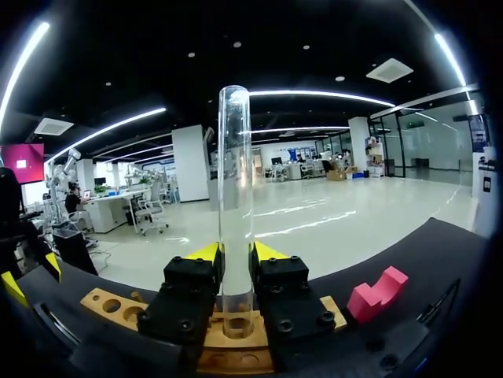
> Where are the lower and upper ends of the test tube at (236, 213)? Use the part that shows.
(240, 338) and (233, 86)
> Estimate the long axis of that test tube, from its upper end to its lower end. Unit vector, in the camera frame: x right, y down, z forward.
[0.03, 1.00, -0.02]
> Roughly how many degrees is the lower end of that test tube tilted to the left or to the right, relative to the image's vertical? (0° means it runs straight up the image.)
2° right
